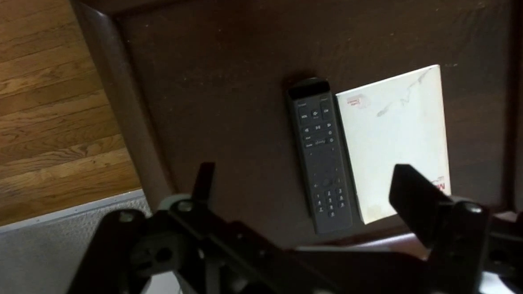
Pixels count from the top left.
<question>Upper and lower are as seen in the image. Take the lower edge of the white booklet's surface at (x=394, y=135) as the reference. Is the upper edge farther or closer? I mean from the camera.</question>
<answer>closer</answer>
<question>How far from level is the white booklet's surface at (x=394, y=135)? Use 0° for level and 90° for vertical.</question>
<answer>2°</answer>
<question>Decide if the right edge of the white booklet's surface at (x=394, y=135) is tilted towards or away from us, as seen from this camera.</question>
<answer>away</answer>
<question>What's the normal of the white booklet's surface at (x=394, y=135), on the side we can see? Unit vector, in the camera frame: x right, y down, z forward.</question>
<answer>x=0.10, y=0.34, z=-0.93</answer>
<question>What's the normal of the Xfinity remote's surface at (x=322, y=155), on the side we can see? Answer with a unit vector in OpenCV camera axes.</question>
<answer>x=0.08, y=0.35, z=-0.93</answer>
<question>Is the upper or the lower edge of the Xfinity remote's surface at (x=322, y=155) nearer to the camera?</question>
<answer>upper</answer>
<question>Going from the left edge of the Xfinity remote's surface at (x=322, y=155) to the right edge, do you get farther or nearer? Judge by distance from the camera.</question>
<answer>farther</answer>
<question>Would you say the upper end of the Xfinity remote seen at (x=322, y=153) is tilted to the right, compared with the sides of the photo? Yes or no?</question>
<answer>no</answer>
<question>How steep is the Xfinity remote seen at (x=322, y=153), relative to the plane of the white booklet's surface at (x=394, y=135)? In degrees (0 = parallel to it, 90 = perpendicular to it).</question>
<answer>0°</answer>
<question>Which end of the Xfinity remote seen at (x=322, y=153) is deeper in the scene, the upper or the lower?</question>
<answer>lower</answer>
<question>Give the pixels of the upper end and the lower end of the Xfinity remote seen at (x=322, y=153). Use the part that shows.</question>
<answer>(x=309, y=79) and (x=336, y=231)</answer>
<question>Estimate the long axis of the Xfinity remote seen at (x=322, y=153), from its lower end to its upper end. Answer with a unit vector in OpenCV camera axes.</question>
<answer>x=-0.22, y=-0.91, z=-0.36</answer>
